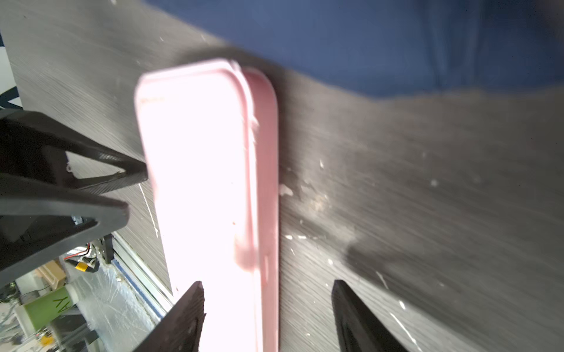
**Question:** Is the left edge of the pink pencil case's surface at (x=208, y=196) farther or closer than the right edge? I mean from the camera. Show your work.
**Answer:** Normal (right, down, forward): [-0.47, 0.28, -0.84]
Result: farther

